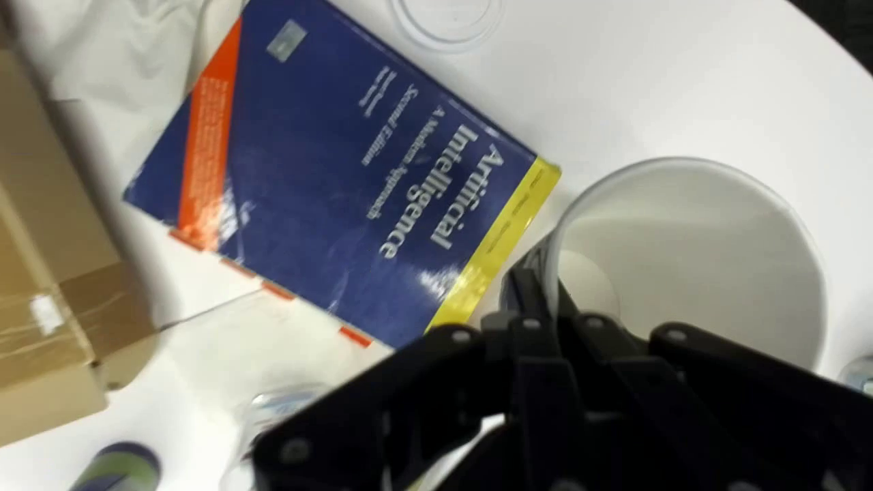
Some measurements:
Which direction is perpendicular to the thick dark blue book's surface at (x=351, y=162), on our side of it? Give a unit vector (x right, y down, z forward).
(0.17, 0.14, -0.97)
